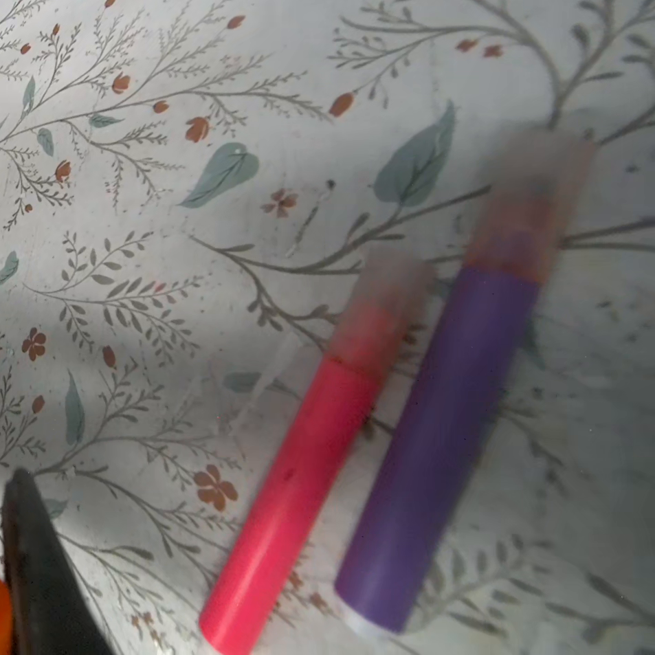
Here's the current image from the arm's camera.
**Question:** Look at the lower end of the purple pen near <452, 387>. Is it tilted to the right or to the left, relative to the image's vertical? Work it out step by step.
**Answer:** Ends: lower <365, 634>; upper <543, 131>
Result: To the left

